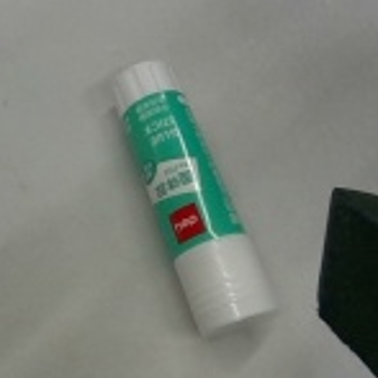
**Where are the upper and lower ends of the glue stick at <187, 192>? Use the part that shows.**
<133, 65> and <242, 325>

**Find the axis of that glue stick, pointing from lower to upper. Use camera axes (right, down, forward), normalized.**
[-0.36, -0.87, 0.34]

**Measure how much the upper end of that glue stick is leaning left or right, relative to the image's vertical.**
23° left

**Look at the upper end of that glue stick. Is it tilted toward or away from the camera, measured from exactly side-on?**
away from the camera

